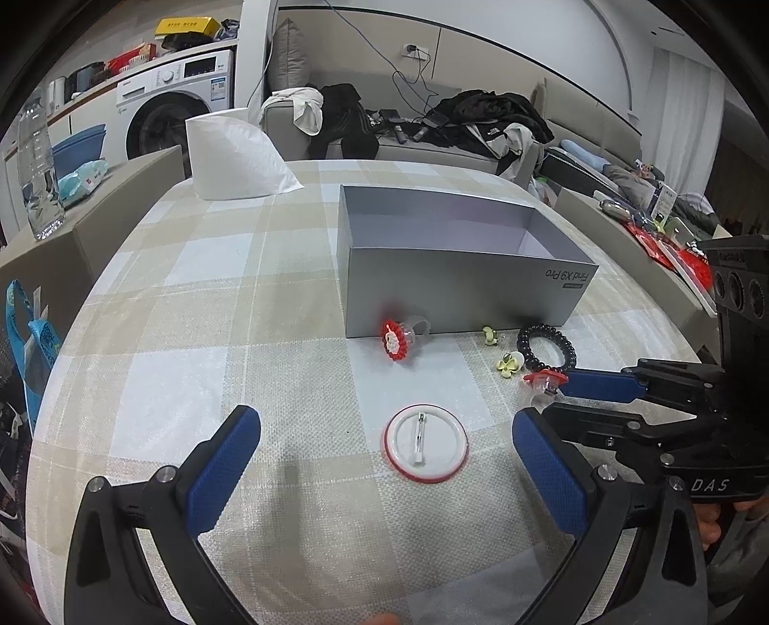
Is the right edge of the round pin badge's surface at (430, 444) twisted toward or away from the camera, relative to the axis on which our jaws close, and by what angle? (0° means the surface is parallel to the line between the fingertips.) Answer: 5 deg away from the camera
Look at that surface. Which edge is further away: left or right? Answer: the right edge
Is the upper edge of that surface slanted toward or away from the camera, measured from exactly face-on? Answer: away from the camera
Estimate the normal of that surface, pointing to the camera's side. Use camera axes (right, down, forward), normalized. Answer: (0.10, -0.74, -0.66)
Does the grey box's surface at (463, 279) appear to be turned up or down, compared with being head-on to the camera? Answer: down
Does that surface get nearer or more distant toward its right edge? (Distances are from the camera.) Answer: more distant
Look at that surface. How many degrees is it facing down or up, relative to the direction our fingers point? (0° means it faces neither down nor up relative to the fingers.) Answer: 31 deg down
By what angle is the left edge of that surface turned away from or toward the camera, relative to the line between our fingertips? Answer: 10 deg toward the camera
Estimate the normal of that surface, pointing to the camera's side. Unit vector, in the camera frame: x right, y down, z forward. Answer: (0.18, 0.67, -0.72)
